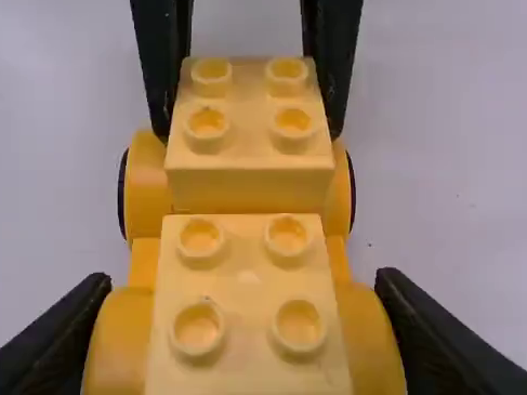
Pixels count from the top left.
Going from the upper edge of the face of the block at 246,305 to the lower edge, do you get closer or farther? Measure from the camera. closer
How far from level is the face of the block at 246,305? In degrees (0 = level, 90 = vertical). 1 degree
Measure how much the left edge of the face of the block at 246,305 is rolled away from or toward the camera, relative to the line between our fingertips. toward by 2 degrees
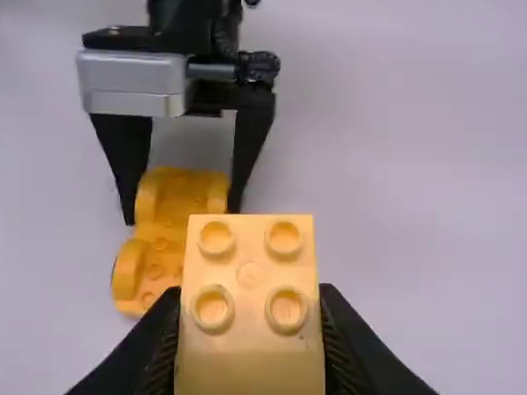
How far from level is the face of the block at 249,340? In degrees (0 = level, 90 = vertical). 8 degrees
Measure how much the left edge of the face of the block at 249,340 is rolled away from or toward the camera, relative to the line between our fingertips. 0 degrees
